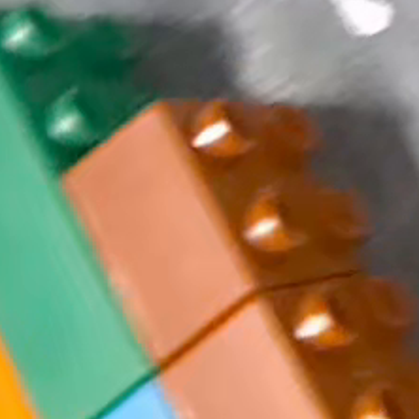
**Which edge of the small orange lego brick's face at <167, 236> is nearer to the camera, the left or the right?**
the right edge

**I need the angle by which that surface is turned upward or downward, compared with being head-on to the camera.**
3° downward

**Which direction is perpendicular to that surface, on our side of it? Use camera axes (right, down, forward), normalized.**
x=-0.57, y=0.03, z=-0.82

